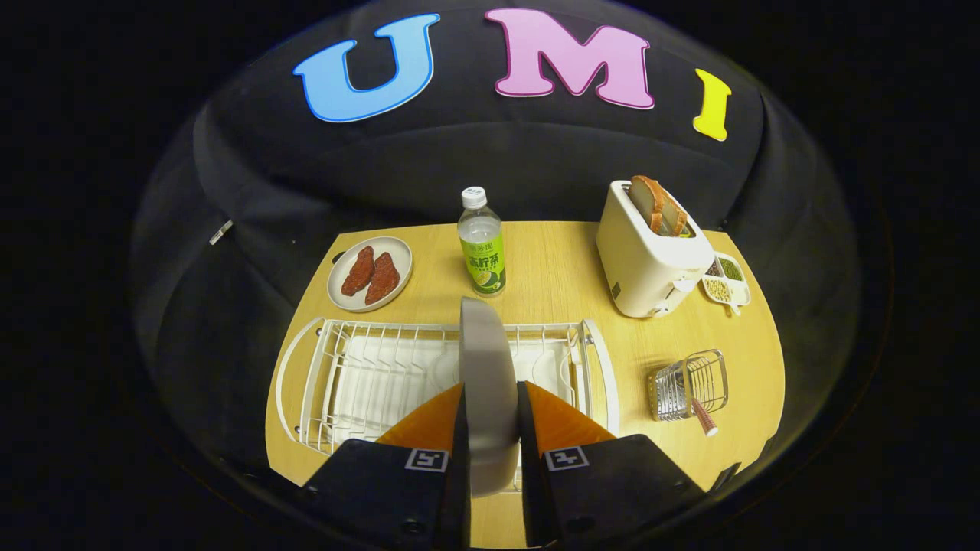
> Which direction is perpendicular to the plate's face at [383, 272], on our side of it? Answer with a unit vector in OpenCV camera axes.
[-0.06, -0.60, -0.80]
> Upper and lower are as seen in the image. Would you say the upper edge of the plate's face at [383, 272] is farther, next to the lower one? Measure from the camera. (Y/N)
Y
